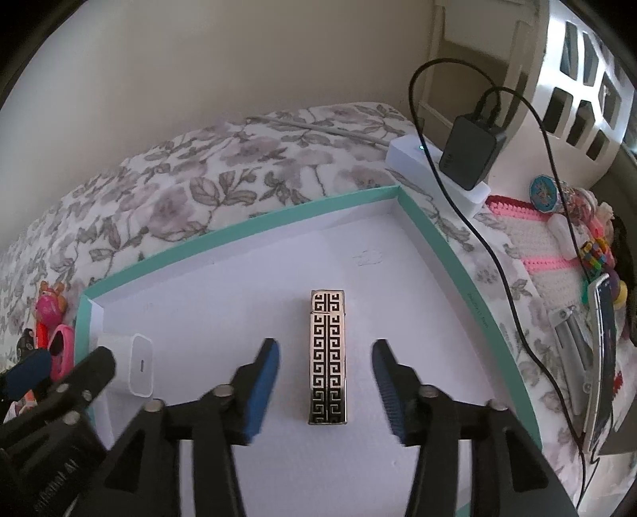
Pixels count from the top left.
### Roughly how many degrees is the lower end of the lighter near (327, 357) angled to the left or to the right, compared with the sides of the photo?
1° right

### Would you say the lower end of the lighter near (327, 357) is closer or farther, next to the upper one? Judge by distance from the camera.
closer

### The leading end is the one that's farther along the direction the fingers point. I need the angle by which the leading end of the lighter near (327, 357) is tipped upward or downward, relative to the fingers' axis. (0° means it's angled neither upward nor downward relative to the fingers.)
47° up

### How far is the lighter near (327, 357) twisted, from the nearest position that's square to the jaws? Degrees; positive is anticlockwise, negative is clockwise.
2

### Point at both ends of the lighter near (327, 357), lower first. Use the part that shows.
(329, 425) and (326, 289)

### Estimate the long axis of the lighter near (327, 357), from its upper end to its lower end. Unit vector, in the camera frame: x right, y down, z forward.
x=0.01, y=0.83, z=-0.55

